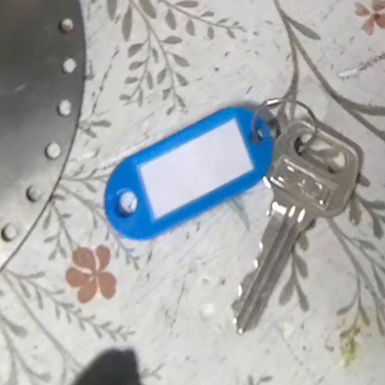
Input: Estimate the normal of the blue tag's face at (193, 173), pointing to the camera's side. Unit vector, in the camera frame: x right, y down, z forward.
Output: x=-0.31, y=-0.07, z=-0.95
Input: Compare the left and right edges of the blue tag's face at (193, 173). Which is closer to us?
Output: The right edge.
